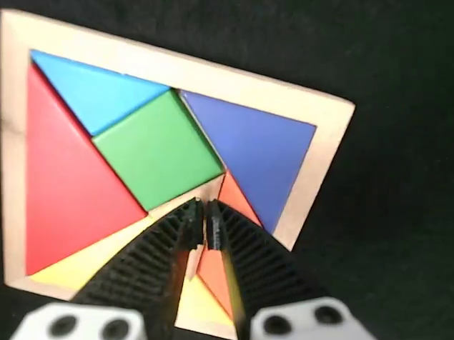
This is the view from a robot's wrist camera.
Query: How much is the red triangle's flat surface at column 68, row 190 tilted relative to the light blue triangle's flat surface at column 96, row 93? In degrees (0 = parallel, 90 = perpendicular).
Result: 1 degree.
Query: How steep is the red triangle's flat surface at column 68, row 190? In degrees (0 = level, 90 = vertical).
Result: 1 degree.
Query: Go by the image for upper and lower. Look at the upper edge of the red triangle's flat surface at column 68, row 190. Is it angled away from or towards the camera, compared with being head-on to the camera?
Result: Towards.
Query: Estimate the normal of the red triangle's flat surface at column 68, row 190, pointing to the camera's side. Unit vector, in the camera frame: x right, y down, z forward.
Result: (-0.06, 0.39, -0.92)
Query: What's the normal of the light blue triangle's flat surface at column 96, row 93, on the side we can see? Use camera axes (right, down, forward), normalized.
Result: (-0.05, 0.38, -0.92)
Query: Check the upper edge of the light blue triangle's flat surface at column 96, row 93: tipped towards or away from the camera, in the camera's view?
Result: Towards.
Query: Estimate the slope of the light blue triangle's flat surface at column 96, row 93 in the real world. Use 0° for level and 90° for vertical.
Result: 0 degrees.
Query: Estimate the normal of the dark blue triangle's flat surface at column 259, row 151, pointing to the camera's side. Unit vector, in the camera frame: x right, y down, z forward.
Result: (-0.05, 0.40, -0.91)
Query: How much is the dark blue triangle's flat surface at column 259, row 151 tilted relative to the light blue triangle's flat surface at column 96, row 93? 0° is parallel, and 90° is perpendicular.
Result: 2 degrees.
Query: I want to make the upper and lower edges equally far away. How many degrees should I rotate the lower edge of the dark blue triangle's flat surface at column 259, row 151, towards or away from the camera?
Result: Turn it towards the camera by 21 degrees.
